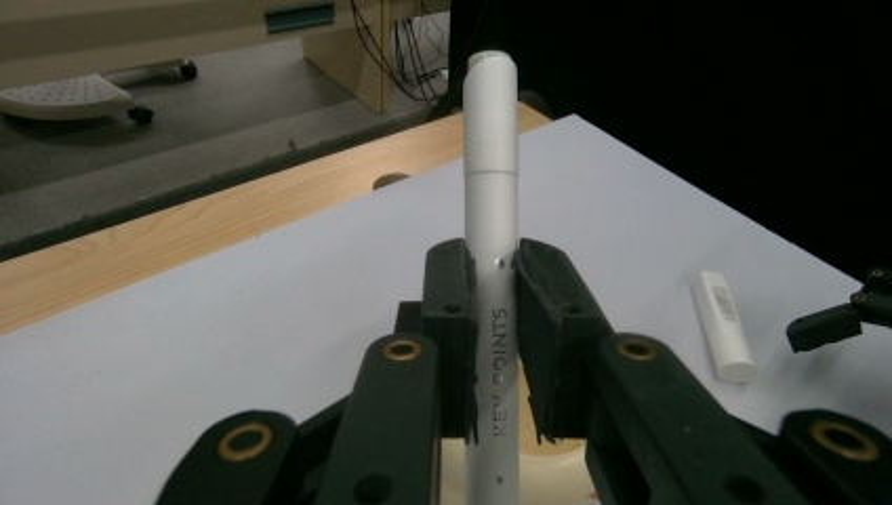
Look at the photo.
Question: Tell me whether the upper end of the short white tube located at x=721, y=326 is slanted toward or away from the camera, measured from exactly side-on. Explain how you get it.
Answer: Ends: upper x=705, y=271; lower x=739, y=384
Axis, lower to upper (right, down, forward): (0.20, -0.66, 0.72)
Result: away

